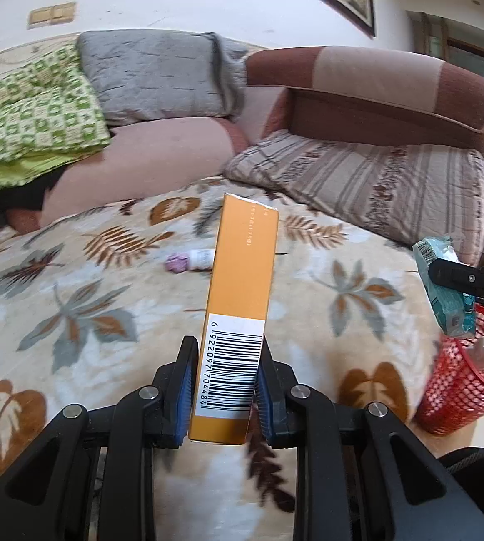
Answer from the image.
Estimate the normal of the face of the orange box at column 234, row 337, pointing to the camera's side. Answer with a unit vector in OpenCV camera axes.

(0.21, -0.09, -0.97)

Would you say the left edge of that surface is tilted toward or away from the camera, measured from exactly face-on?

toward the camera

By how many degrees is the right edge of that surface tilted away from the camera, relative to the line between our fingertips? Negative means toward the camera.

7

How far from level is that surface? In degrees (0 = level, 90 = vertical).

50 degrees

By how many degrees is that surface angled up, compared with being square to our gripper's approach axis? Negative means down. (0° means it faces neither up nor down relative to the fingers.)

19

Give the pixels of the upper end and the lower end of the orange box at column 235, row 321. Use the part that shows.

column 254, row 196 and column 213, row 445

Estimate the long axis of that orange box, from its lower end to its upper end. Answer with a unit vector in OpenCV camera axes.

(0.15, -0.98, 0.12)

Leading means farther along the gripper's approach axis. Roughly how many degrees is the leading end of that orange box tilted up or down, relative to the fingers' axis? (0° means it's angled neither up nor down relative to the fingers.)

70 degrees up

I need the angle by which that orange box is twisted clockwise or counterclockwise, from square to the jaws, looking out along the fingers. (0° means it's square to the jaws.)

9 degrees clockwise

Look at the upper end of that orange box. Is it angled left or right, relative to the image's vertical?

right

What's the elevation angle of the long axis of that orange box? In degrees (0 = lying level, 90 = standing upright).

48 degrees

